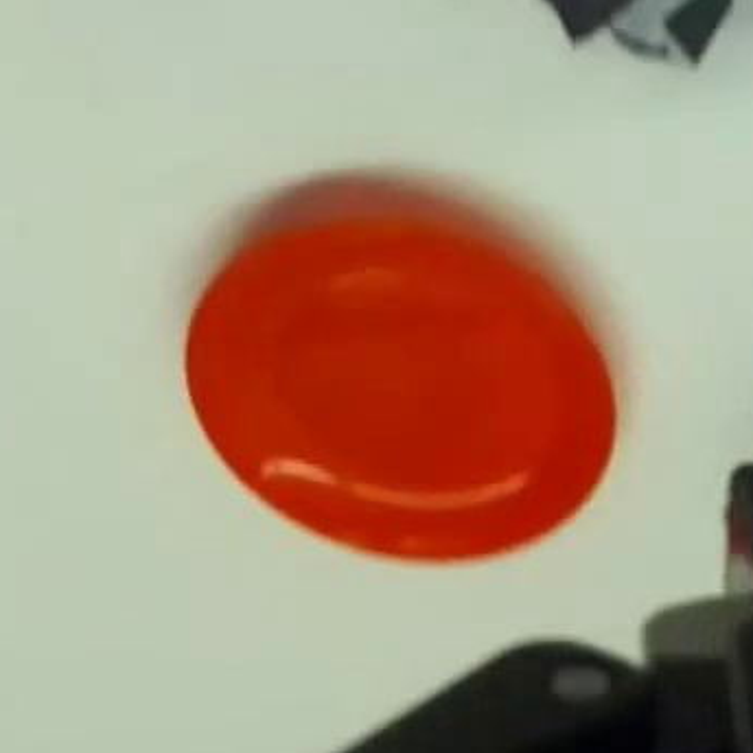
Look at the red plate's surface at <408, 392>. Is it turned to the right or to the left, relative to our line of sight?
left

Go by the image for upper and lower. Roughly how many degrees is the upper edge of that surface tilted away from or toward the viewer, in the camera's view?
toward by 35 degrees

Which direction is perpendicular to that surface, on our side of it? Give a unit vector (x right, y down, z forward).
(-0.26, 0.55, -0.79)

